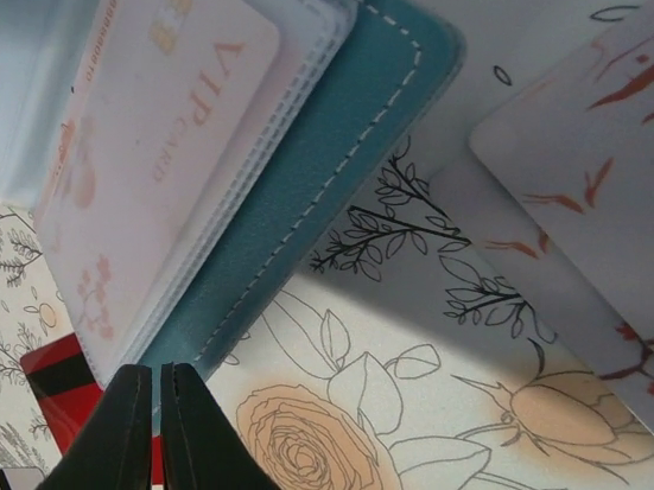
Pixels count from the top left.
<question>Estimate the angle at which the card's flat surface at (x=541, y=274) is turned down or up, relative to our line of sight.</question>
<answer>19 degrees down</answer>
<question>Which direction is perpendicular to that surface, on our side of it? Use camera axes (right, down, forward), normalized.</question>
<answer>(-0.40, 0.29, -0.87)</answer>
